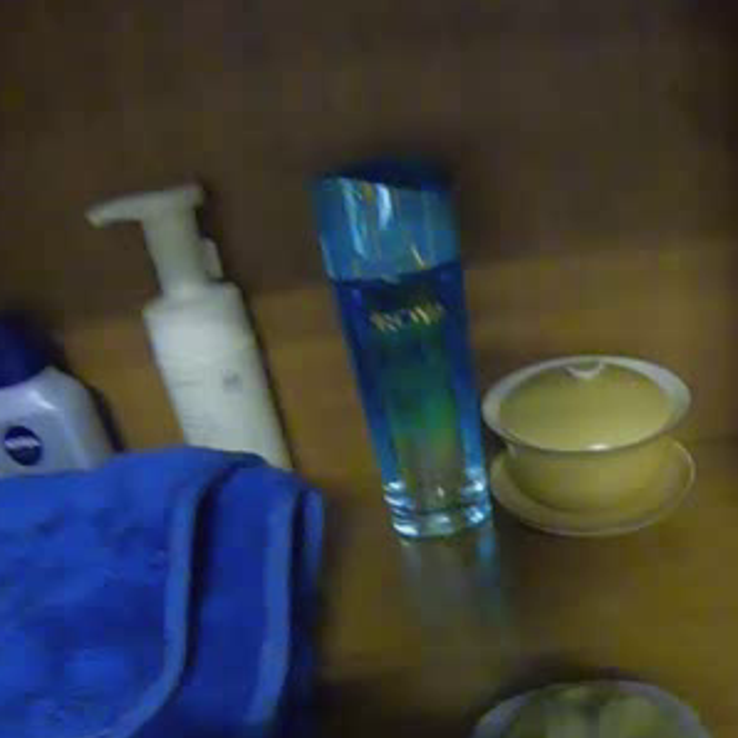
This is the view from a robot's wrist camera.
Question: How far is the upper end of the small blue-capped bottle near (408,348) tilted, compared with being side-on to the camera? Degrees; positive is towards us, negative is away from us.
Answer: 26

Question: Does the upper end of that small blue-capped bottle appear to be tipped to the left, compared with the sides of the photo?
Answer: Yes

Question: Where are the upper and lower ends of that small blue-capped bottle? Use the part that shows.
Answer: (377,161) and (444,535)

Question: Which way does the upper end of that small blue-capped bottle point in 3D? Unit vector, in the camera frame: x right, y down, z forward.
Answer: x=-0.17, y=-0.89, z=-0.42

